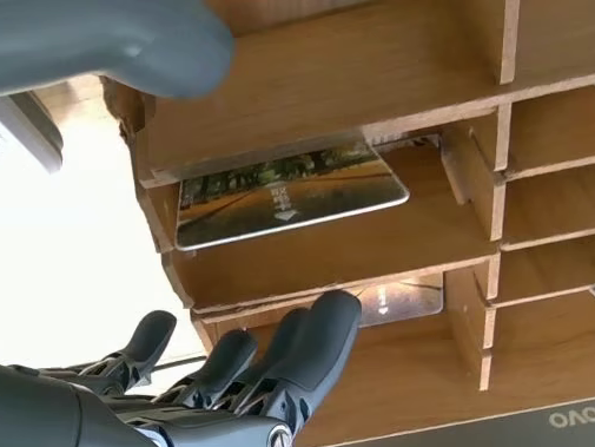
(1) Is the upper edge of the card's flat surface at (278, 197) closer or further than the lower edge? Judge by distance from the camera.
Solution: Further.
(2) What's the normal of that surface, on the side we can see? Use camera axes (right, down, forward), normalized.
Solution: x=-0.16, y=-0.84, z=-0.51
